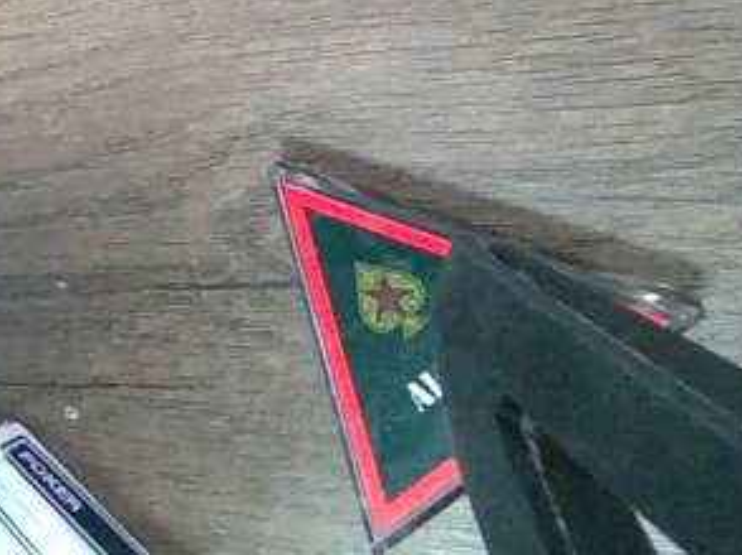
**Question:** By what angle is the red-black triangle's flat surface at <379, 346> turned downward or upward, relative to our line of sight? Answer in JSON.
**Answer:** {"direction": "down", "degrees": 14}

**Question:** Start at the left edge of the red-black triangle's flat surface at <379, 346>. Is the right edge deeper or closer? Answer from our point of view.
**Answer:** closer

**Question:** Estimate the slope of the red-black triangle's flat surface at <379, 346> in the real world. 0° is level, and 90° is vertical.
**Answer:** 1 degree

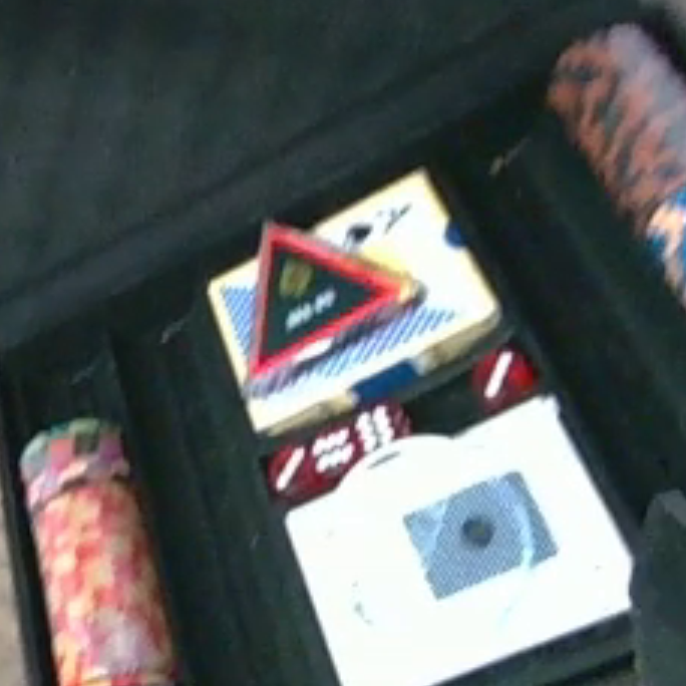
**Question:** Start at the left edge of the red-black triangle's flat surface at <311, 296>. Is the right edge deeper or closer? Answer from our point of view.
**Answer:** closer

